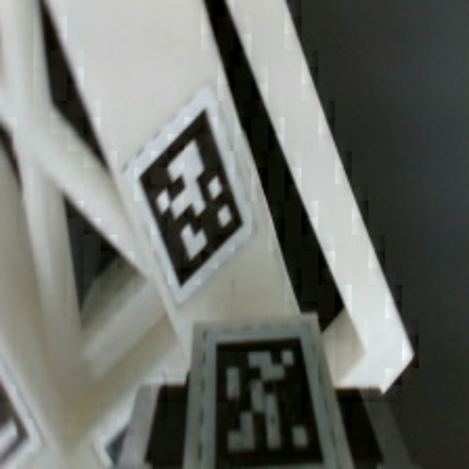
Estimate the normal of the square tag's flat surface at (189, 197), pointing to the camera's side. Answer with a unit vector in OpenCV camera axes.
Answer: [0.02, 0.29, -0.96]
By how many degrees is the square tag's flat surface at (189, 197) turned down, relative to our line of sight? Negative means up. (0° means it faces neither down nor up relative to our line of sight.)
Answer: 13
